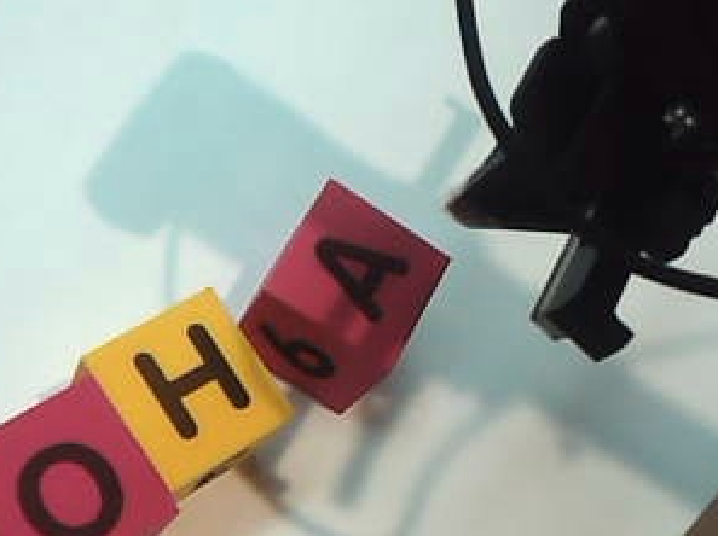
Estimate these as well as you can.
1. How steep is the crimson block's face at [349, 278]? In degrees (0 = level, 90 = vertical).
2 deg
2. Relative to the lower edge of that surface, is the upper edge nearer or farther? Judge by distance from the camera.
Farther
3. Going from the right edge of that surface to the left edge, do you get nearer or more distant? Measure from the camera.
Nearer
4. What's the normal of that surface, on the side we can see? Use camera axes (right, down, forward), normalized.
x=0.34, y=-0.39, z=-0.86
